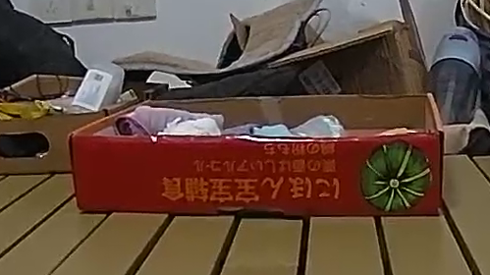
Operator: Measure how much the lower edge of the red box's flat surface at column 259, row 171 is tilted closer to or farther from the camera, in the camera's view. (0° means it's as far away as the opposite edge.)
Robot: Farther from the camera by 17°
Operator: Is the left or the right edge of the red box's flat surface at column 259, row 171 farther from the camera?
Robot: The left edge
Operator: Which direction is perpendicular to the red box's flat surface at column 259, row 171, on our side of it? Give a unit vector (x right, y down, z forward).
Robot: x=-0.20, y=0.24, z=-0.95
